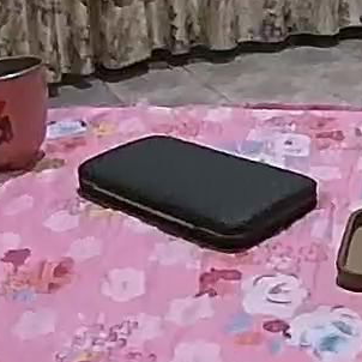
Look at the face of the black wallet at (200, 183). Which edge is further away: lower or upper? the upper edge
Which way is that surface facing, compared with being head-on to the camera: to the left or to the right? to the left
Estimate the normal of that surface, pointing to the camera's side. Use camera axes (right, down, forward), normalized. [-0.12, -0.91, -0.40]
